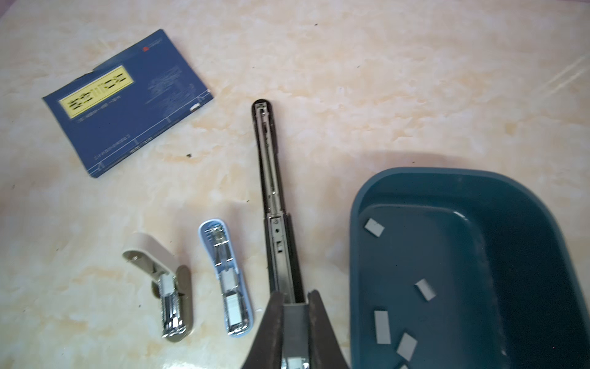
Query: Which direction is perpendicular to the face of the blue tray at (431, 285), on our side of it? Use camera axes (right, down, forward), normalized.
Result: (-0.04, -0.31, -0.95)
